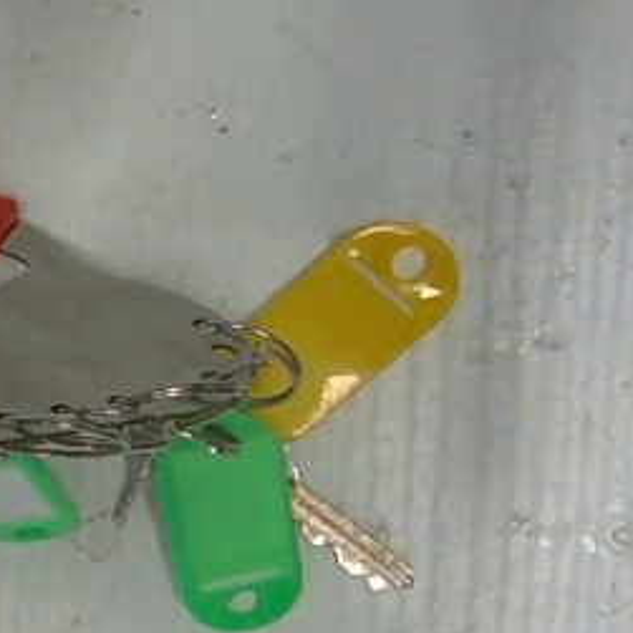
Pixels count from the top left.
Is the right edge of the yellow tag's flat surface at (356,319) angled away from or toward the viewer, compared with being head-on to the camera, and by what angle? 12° away
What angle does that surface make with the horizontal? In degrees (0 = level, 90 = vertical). 4°
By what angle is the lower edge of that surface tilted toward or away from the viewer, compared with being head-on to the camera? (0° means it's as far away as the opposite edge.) 2° toward
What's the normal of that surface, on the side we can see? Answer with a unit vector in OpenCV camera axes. [0.18, -0.03, -0.98]
